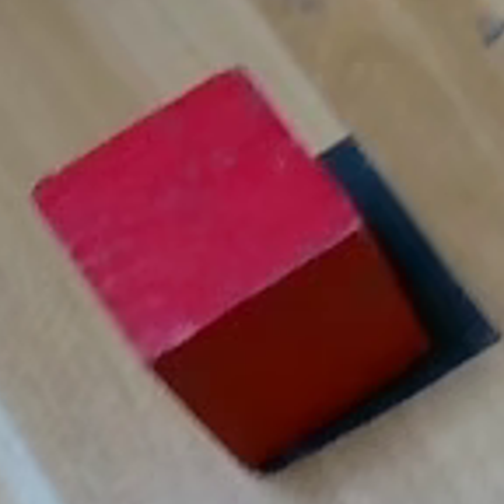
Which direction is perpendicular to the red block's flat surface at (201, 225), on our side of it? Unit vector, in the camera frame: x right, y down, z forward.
(-0.35, -0.53, -0.77)

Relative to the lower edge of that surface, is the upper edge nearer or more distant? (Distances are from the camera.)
more distant

